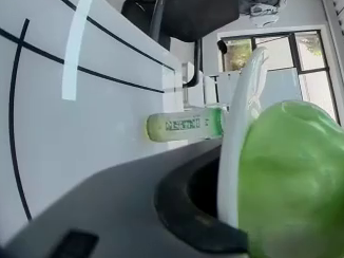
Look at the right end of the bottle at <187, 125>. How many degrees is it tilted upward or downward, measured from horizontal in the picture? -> upward by 5°
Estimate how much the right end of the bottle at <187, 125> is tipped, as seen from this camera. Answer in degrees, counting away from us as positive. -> -24
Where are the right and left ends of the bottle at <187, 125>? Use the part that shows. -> <225, 121> and <146, 128>
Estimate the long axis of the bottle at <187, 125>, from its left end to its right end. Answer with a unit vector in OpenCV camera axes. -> (0.88, -0.07, -0.46)
